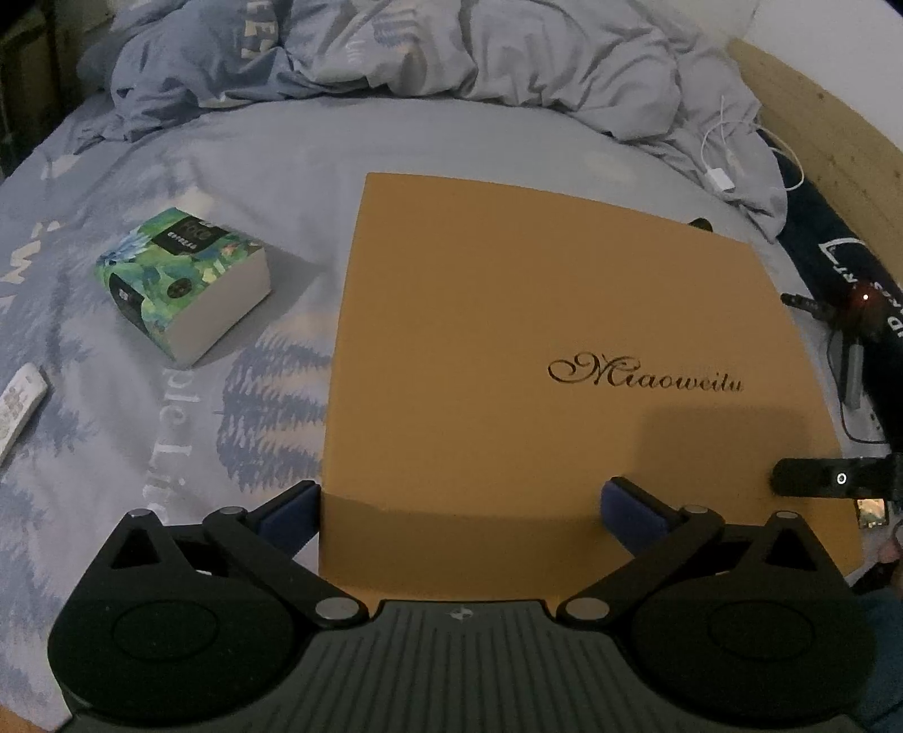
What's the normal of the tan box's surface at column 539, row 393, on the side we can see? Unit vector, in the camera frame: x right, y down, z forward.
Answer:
(0.16, -0.50, -0.85)
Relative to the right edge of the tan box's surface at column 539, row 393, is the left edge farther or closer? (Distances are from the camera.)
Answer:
closer
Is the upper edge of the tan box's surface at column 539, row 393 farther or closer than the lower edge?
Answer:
farther
